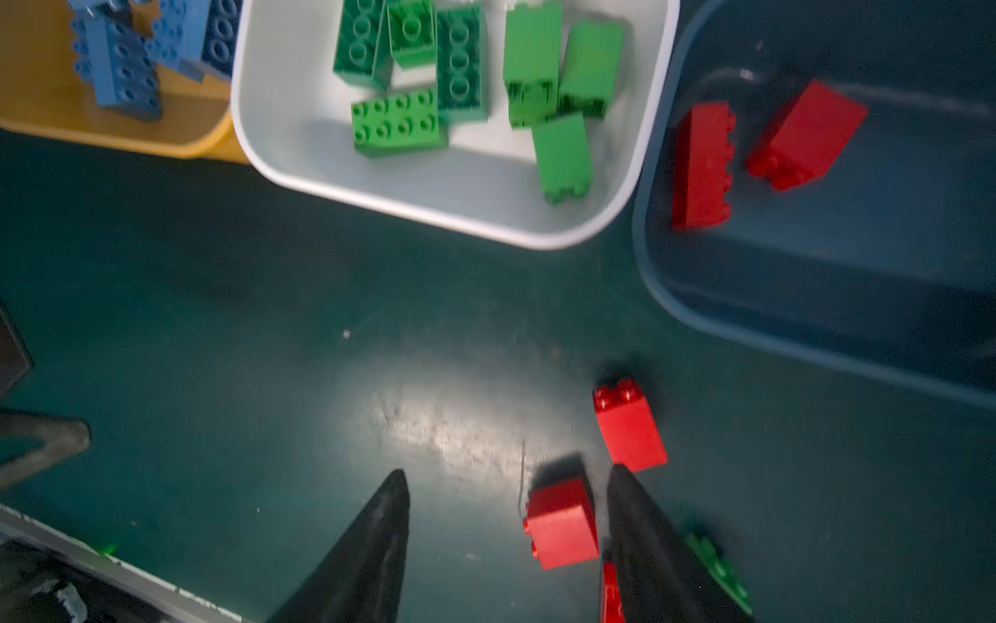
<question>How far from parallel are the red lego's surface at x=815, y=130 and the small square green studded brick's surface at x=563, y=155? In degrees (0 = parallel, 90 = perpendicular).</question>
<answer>4 degrees</answer>
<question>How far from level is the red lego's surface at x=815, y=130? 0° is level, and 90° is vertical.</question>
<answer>2 degrees</answer>
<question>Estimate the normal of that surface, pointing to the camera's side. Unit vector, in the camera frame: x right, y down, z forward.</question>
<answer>[-0.16, 0.13, -0.98]</answer>
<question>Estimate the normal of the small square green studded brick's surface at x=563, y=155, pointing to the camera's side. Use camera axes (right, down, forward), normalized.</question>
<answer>[-0.22, 0.10, -0.97]</answer>
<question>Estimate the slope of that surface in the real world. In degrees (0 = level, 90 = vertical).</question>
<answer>2 degrees</answer>
